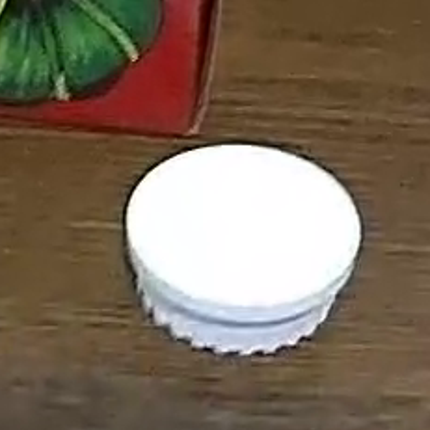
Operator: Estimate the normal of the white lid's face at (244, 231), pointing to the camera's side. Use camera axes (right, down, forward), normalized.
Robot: x=0.05, y=-0.70, z=-0.71
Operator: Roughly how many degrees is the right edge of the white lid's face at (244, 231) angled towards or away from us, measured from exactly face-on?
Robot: away from us by 5°
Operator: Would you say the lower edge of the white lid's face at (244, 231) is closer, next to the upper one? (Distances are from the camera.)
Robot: yes
